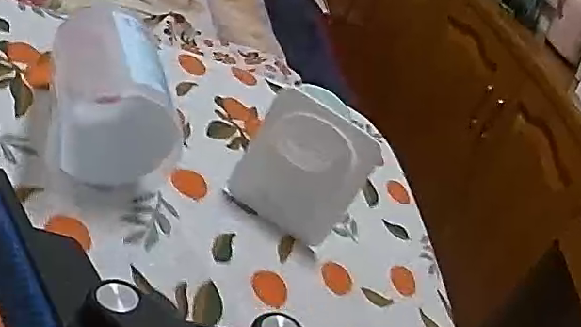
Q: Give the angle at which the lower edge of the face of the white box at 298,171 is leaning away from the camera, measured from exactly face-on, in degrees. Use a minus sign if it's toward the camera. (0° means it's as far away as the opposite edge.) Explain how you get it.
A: Normal (right, down, forward): [-0.03, 0.32, -0.95]
Result: 19
